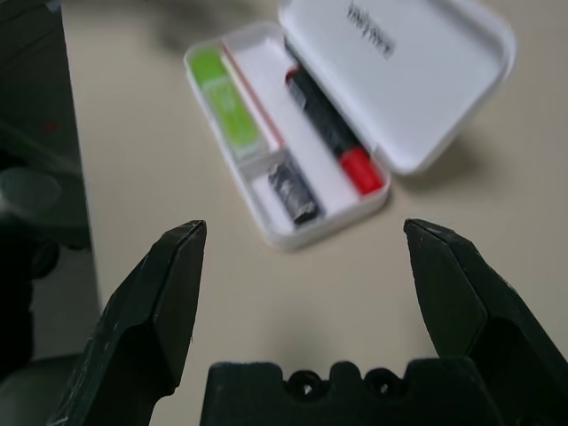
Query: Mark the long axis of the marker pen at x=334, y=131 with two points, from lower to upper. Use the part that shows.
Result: x=374, y=192 and x=291, y=69
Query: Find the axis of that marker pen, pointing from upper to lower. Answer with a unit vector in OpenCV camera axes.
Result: (0.41, 0.80, -0.43)
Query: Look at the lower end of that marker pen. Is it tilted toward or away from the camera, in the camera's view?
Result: Toward.
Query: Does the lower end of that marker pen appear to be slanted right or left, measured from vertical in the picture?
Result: Right.
